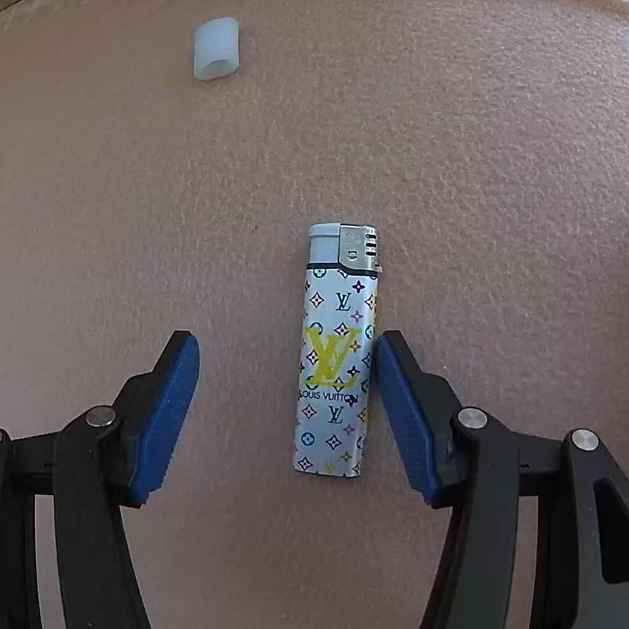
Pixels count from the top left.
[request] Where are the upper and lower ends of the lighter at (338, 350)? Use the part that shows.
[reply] (345, 223) and (326, 475)
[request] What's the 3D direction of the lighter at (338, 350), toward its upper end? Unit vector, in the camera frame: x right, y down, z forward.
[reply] [0.07, -1.00, -0.03]
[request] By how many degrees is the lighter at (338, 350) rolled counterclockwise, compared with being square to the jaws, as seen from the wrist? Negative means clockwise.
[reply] -4
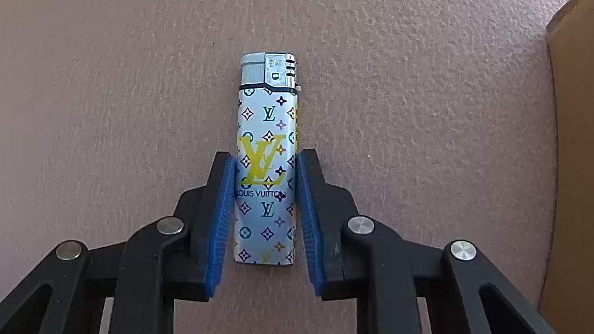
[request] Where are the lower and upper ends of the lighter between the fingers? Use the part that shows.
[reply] (261, 265) and (270, 52)
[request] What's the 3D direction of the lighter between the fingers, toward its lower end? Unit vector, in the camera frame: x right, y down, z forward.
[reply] [-0.03, 1.00, -0.04]
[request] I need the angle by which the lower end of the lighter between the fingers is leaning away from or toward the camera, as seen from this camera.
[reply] toward by 4 deg
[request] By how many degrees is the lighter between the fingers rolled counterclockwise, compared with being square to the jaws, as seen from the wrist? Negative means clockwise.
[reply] -3
